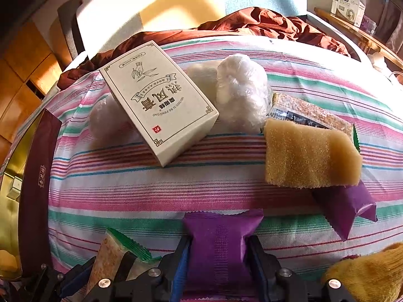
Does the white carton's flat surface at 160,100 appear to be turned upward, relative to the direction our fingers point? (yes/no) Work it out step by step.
Normal (right, down, forward): [0.13, -0.24, -0.96]
Fingers: [0.10, -0.01, 0.99]
Result: yes

